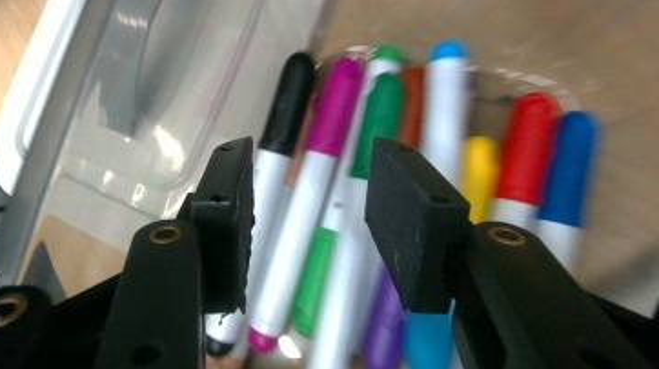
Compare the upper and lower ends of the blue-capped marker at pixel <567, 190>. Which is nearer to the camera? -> Lower
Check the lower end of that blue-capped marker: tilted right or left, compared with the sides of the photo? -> Left
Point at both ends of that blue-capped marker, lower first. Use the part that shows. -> <554, 267> and <580, 111>
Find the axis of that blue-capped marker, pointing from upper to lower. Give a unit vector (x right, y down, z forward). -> [-0.24, 0.97, -0.07]
